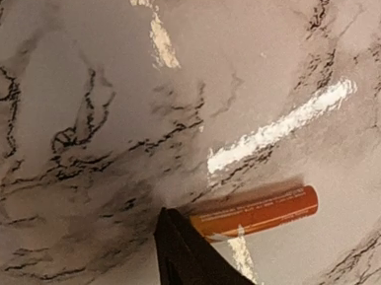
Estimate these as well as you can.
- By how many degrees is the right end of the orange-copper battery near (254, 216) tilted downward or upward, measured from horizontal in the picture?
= 16° upward
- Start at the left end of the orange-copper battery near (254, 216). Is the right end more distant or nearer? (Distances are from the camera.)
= more distant
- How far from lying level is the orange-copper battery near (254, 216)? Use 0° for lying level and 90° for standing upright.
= 1°
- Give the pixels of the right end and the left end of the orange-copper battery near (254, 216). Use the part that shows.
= (317, 196) and (191, 232)
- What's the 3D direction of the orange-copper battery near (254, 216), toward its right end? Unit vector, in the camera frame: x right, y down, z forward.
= (0.97, -0.19, 0.13)
